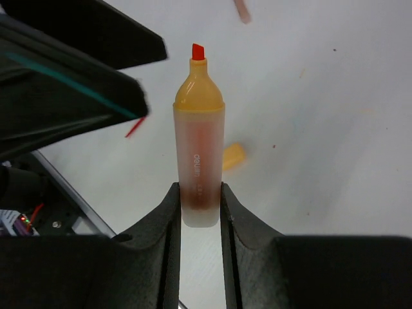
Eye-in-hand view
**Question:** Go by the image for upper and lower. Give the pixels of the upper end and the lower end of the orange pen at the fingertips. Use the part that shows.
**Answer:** (197, 44) and (201, 227)

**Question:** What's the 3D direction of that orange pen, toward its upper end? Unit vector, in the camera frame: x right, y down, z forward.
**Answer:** (-0.01, -0.87, -0.50)

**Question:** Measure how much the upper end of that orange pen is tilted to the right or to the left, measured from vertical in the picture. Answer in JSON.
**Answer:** {"direction": "left", "degrees": 1}

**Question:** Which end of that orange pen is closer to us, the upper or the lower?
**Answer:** Upper.

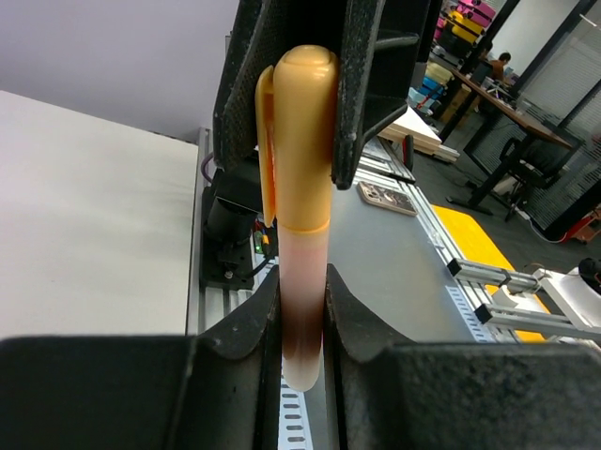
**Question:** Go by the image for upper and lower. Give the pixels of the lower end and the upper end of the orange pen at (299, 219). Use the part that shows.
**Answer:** (304, 390) and (293, 45)

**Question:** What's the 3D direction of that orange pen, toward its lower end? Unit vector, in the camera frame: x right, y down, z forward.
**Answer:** (0.02, 0.81, 0.59)

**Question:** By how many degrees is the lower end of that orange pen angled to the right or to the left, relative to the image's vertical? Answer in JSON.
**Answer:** {"direction": "right", "degrees": 2}

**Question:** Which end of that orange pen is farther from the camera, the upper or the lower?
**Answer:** Lower.

